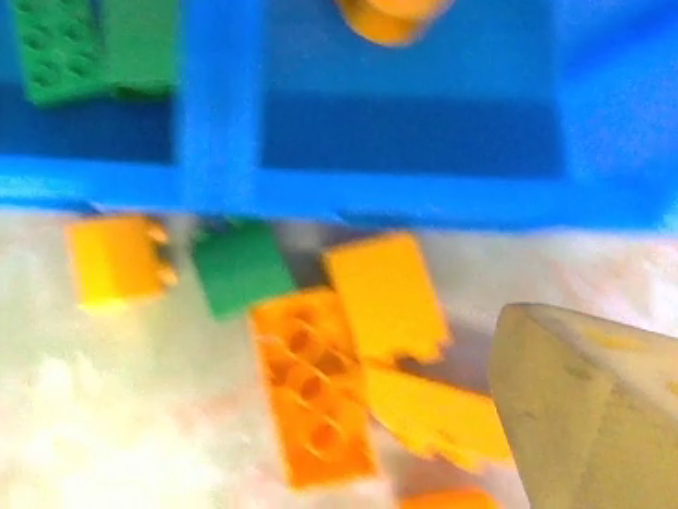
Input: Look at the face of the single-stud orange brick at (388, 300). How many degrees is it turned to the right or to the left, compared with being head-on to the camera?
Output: 13 degrees right
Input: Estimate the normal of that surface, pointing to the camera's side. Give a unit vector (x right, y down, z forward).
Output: x=0.17, y=-0.03, z=-0.98
